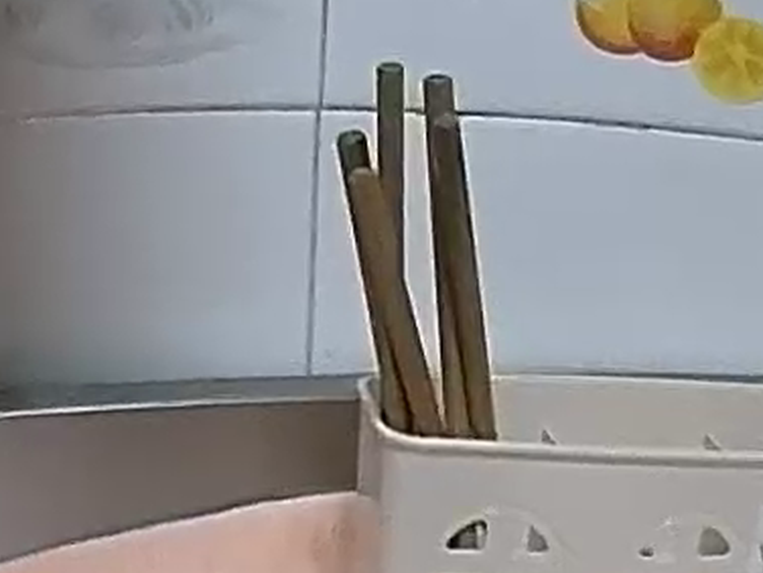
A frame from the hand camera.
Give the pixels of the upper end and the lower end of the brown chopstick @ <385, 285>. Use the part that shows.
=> <351, 130> and <417, 440>
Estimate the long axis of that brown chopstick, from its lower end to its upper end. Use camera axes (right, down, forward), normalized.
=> (-0.16, -0.78, -0.60)
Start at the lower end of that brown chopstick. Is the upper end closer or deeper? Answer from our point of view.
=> Closer.
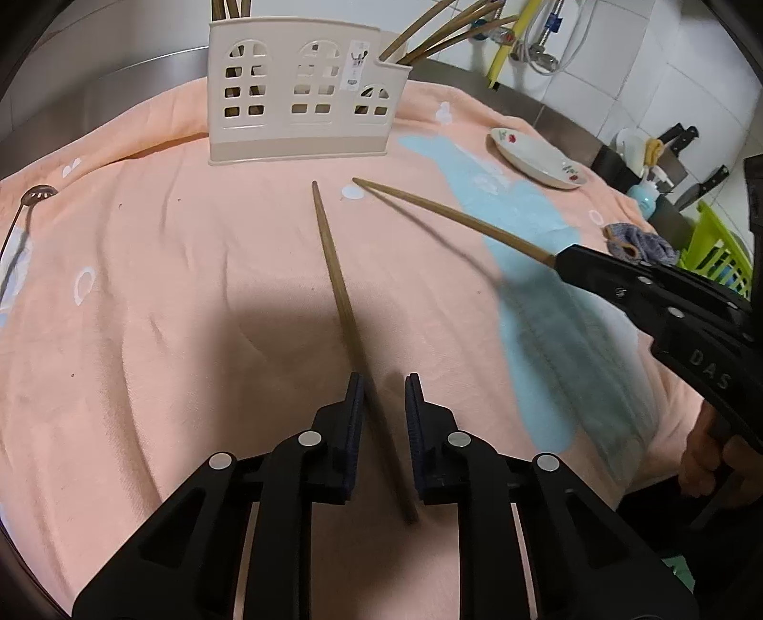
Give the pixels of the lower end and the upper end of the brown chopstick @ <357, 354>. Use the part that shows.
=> <412, 523> and <312, 181>
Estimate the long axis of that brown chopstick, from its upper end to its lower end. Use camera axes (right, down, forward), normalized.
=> (0.29, 0.81, -0.51)
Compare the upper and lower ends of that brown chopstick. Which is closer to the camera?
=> The lower end.
